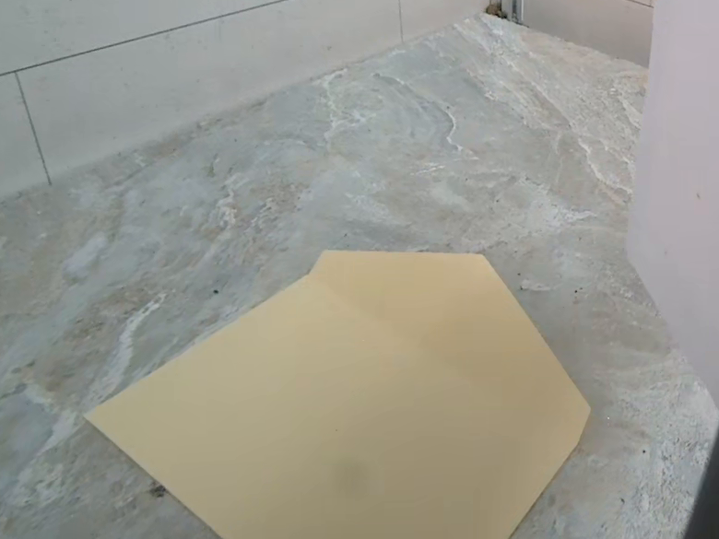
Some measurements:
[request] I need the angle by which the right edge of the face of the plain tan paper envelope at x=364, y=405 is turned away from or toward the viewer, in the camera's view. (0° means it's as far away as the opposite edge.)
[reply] 11° toward
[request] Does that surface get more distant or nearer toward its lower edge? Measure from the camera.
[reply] nearer
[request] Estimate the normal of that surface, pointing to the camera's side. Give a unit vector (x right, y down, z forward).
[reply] [-0.13, -0.75, -0.64]
